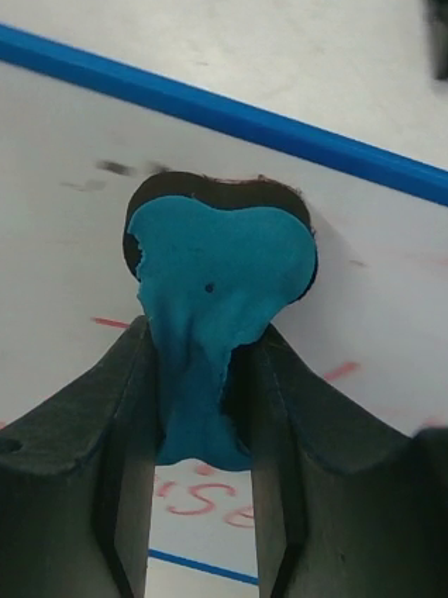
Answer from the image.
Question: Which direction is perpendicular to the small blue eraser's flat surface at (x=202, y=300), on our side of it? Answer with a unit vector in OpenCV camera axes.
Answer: (0.04, 0.38, -0.93)

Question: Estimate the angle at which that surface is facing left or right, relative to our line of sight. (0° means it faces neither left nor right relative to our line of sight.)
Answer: 1° right

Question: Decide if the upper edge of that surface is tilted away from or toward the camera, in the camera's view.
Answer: toward the camera

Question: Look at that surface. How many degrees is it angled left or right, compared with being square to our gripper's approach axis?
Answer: 2° right

